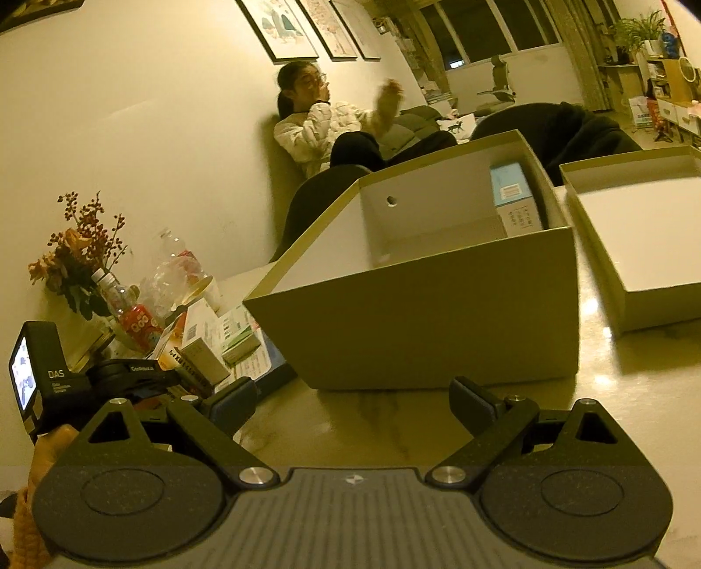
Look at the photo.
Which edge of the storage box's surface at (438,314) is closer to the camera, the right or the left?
right
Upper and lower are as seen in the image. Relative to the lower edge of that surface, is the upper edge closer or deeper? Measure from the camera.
closer
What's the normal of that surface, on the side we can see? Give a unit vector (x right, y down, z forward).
x=-0.34, y=0.59, z=-0.73
